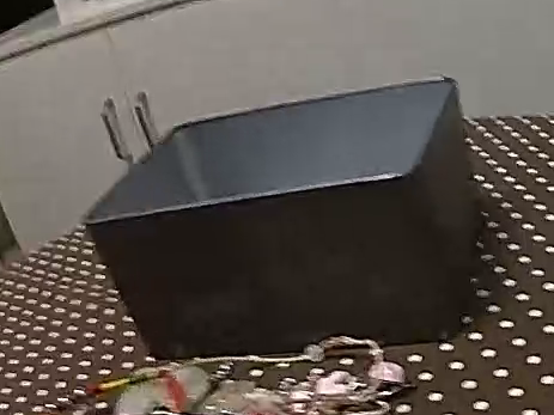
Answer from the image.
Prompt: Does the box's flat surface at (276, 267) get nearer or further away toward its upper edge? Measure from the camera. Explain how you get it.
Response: Normal (right, down, forward): (-0.33, 0.50, -0.80)
Result: Nearer.

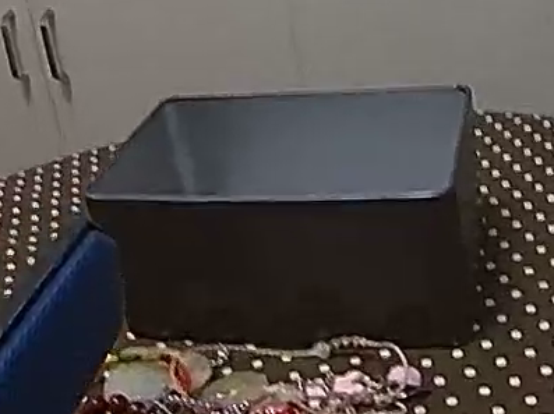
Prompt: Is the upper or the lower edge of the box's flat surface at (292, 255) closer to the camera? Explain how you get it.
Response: Normal (right, down, forward): (-0.25, 0.53, -0.81)
Result: Upper.

